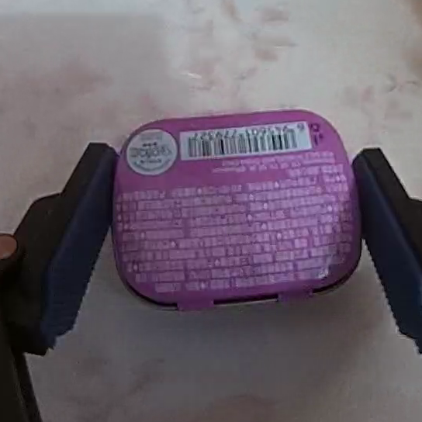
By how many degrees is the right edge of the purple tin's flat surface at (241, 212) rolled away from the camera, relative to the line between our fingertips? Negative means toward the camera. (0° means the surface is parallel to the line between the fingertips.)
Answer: -1
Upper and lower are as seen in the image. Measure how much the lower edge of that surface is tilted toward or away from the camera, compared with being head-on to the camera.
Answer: 15° toward the camera
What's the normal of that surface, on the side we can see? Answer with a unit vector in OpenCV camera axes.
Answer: x=-0.04, y=-0.25, z=-0.97
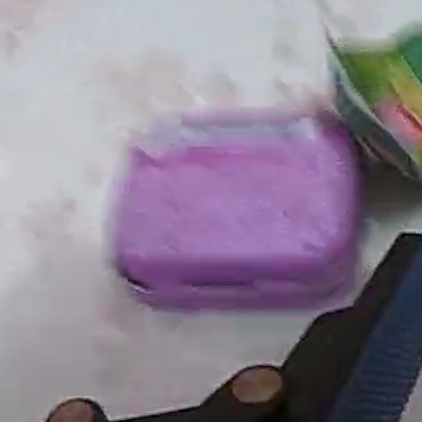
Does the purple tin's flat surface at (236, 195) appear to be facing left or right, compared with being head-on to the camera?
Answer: left
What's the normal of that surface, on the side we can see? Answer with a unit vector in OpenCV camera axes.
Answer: x=-0.34, y=-0.61, z=-0.72
